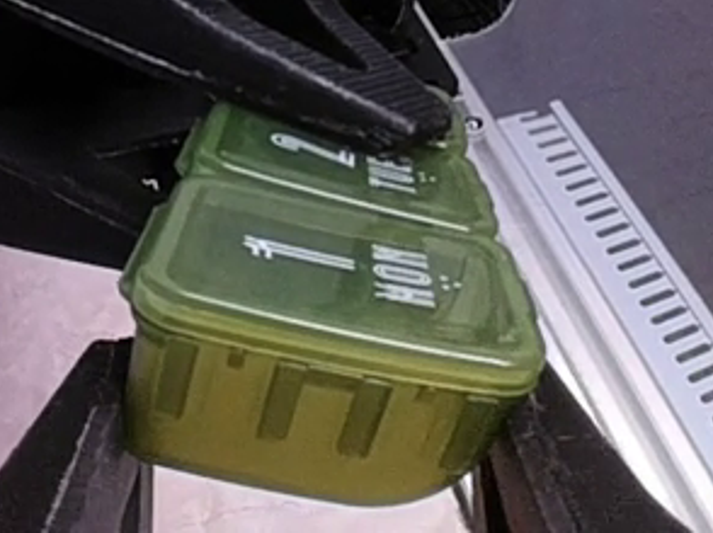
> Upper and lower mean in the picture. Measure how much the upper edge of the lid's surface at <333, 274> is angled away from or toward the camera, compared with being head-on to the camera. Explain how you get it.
Normal (right, down, forward): x=0.24, y=-0.82, z=-0.53
Result: away by 56 degrees
